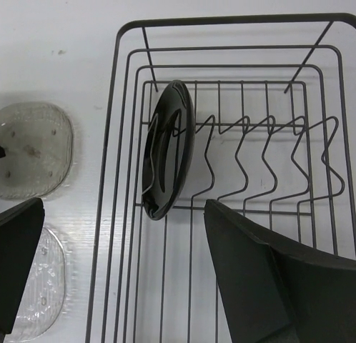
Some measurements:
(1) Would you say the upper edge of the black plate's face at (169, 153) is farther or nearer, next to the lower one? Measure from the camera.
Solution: Farther
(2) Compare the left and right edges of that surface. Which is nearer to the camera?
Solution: Right
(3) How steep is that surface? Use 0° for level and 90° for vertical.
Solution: 68 degrees
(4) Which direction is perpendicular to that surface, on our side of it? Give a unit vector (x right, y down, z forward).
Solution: x=-0.92, y=-0.12, z=-0.37
